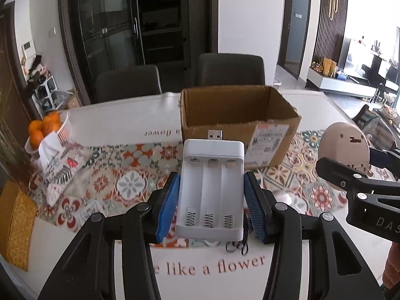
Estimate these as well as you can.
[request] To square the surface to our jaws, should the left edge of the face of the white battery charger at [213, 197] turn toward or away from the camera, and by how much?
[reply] 0°.
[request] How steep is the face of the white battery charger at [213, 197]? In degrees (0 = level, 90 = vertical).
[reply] 20°.
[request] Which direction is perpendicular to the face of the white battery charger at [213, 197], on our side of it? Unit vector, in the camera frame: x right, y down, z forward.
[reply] [-0.05, -0.39, -0.92]
